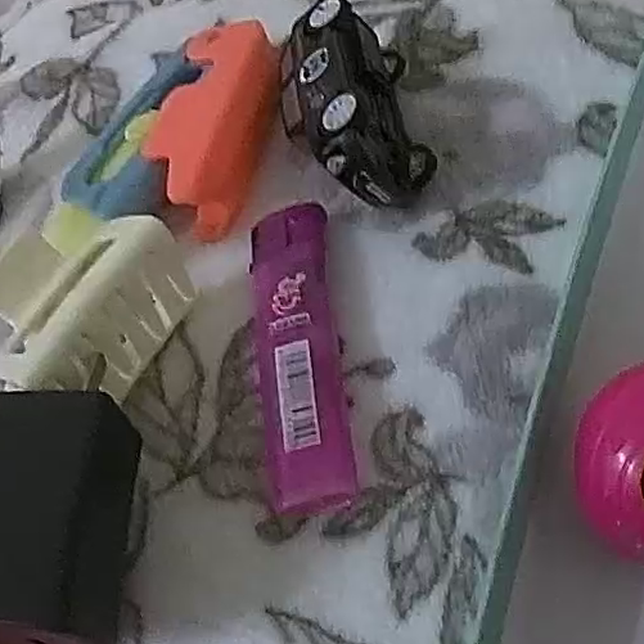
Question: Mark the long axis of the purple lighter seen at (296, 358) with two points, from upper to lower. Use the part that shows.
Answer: (287, 204) and (314, 512)

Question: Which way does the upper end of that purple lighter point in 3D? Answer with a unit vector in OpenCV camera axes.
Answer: [-0.10, -0.83, 0.54]

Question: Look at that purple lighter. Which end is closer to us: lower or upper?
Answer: lower

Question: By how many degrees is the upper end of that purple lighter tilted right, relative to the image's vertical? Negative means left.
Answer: -5

